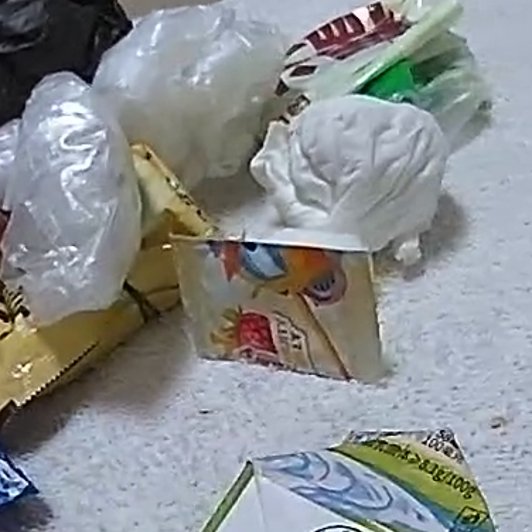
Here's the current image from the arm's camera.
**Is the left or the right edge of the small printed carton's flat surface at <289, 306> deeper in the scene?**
Left

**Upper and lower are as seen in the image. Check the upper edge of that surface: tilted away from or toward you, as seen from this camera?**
Toward

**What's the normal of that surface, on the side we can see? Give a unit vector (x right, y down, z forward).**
[-0.55, 0.36, -0.75]

